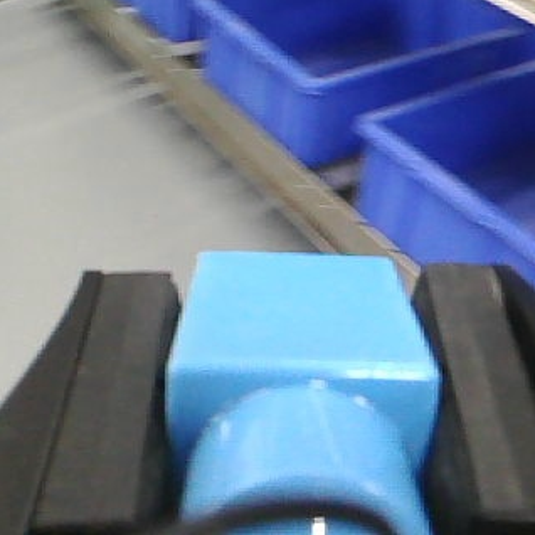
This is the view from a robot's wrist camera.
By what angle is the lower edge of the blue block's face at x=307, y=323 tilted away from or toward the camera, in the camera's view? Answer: Toward the camera by 58 deg.
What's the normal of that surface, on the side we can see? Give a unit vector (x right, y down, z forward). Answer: [0.06, -0.88, -0.47]
